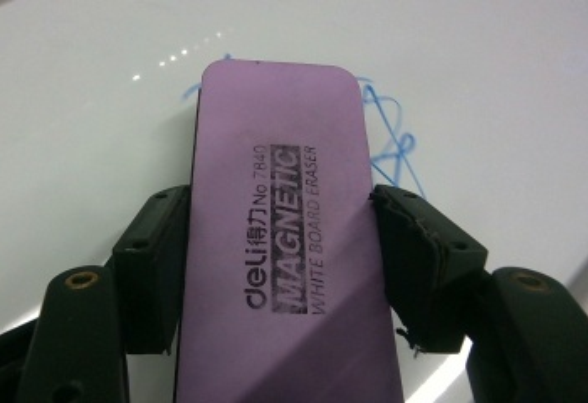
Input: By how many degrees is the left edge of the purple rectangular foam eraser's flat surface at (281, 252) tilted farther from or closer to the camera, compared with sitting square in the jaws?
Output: 4 deg closer to the camera
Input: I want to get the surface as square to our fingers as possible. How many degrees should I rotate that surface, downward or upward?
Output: Turn it 41 deg downward
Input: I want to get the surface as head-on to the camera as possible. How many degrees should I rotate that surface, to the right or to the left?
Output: Turn it 9 deg to the left
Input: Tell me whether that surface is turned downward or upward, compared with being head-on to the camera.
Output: Upward
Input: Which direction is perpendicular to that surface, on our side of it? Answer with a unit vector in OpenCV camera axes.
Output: [0.18, -0.39, -0.90]
